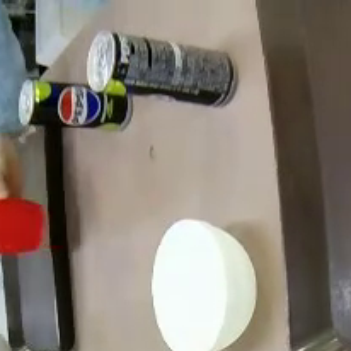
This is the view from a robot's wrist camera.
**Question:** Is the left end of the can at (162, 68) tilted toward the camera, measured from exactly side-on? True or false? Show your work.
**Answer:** Ends: left (88, 56); right (235, 84)
Axis, right to left (right, down, forward): [-0.85, -0.09, -0.51]
Result: true

